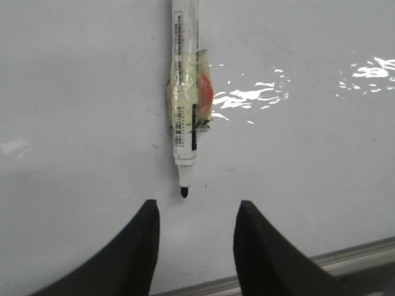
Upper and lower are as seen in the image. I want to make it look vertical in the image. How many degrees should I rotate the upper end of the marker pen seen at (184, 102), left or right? turn it right by 1°
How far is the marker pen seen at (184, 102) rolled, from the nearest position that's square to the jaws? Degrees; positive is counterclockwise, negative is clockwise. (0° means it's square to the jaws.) 3
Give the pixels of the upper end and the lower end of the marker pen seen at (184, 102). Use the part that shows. (183, 0) and (185, 197)
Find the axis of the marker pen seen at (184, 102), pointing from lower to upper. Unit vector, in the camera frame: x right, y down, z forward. x=0.00, y=-0.98, z=-0.19
